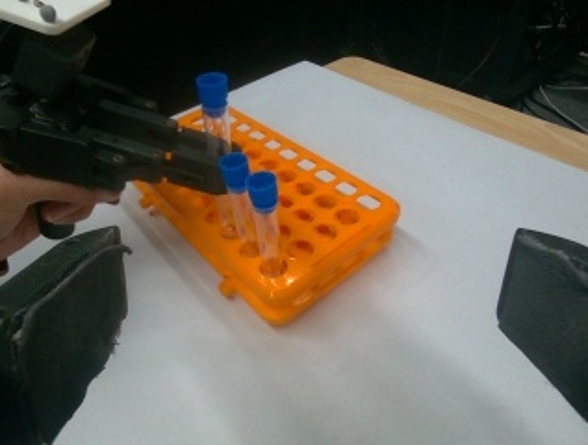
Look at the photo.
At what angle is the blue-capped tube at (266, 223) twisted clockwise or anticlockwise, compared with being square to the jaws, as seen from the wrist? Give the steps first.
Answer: Ends: lower (273, 276); upper (259, 171)
Axis, upper to lower (right, down, forward): x=0.04, y=0.70, z=0.72
Fingers: x=-0.06, y=-0.31, z=0.95
Result: 6° anticlockwise
